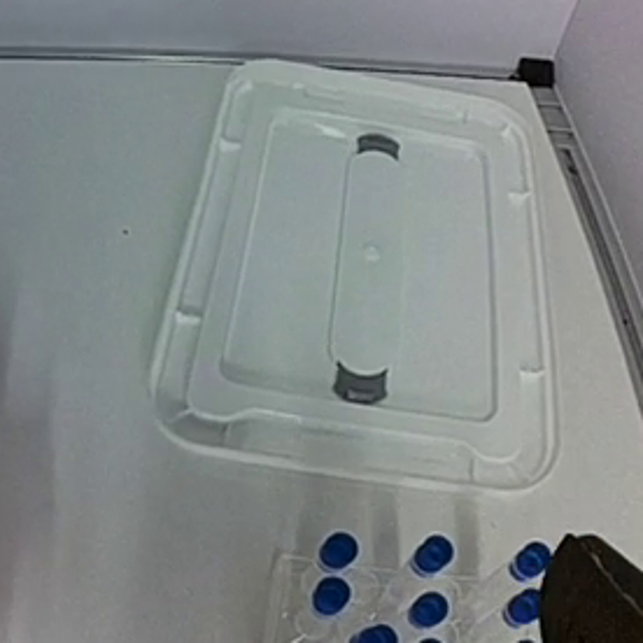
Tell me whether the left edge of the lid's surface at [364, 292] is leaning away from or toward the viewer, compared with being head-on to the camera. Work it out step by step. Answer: Normal (right, down, forward): (0.15, -0.54, -0.82)
Result: toward
